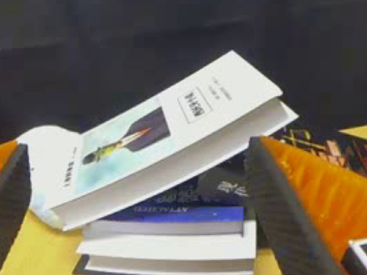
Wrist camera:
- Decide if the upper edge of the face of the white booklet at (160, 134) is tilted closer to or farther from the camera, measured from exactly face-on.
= farther
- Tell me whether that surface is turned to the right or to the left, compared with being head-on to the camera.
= left
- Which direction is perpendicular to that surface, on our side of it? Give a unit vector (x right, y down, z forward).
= x=-0.52, y=-0.72, z=-0.45
